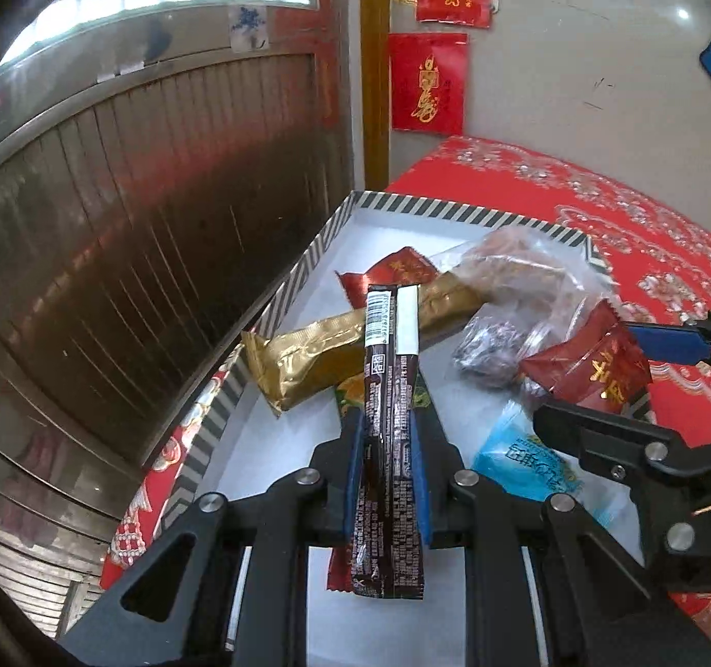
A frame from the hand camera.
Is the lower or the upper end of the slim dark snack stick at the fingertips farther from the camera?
The upper end.
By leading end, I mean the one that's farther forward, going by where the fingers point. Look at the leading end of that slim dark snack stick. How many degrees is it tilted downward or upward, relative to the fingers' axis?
43 degrees upward.
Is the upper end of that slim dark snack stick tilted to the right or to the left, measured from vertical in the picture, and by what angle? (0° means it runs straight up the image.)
0 degrees.
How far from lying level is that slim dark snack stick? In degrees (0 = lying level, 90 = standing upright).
9 degrees.
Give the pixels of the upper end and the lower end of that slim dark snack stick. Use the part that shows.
(388,285) and (387,599)
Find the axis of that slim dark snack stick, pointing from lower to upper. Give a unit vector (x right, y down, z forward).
(0.06, -0.85, 0.53)
